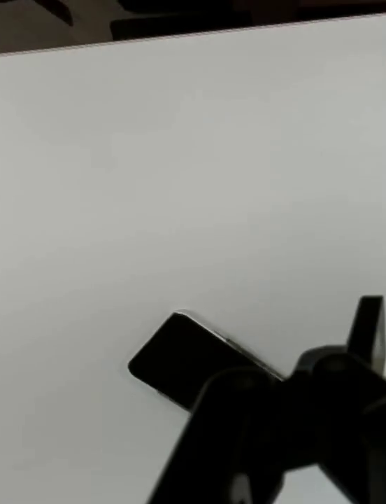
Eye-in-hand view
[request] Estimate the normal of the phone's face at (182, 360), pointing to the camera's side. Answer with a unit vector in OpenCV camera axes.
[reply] x=-0.14, y=0.15, z=-0.98
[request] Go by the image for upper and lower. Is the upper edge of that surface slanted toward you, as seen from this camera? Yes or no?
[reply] Yes
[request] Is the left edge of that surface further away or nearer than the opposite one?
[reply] Further away
